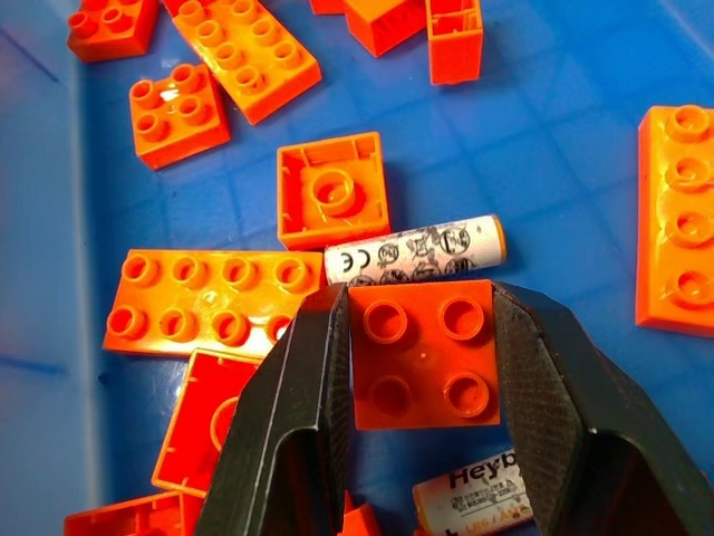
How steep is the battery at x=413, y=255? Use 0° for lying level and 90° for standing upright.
1°

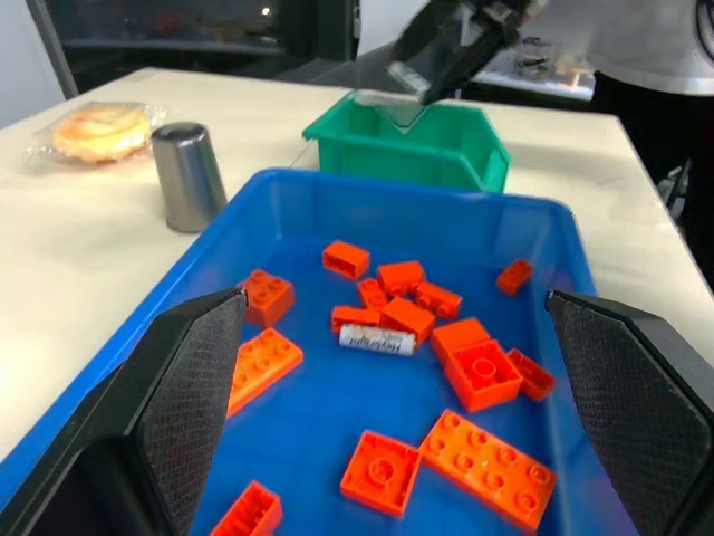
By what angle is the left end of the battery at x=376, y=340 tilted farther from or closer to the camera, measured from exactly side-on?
farther by 5°

